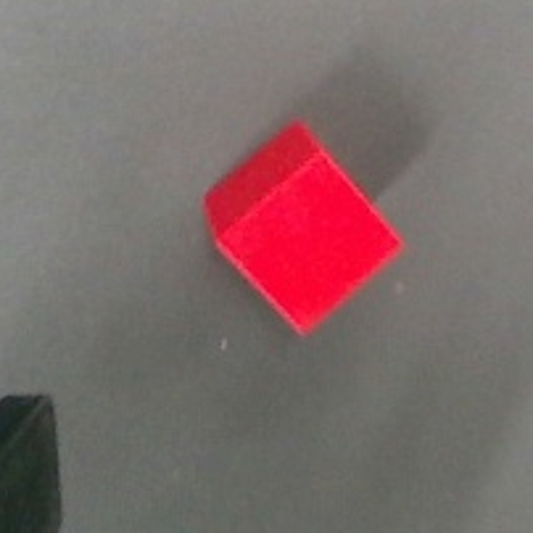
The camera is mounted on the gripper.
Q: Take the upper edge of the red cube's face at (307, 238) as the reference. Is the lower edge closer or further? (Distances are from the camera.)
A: further
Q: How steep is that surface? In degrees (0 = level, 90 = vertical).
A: 8 deg
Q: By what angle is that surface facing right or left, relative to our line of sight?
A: right by 6 deg
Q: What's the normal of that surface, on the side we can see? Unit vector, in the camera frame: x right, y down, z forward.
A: (0.07, 0.23, -0.97)
